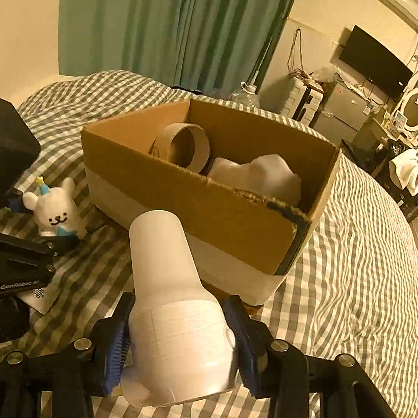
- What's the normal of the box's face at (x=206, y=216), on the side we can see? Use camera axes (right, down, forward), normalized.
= x=-0.52, y=0.45, z=-0.73
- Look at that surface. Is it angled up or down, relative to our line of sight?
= Down.
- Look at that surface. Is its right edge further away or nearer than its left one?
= Nearer.
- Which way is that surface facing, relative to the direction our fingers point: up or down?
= Down.
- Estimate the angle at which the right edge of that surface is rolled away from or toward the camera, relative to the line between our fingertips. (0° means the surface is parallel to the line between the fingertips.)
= Toward the camera by 37 degrees.
